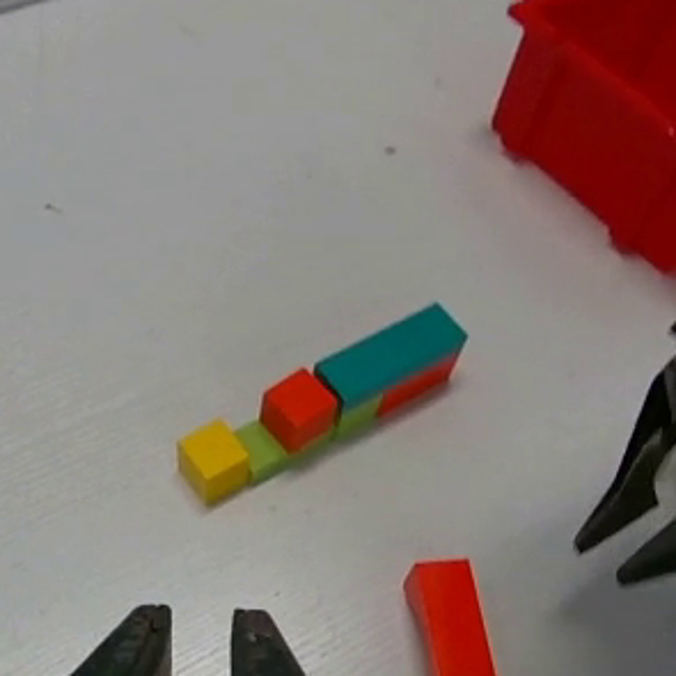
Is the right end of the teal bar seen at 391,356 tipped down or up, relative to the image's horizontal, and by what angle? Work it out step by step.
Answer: Ends: right 460,320; left 325,390
Result: 27° up
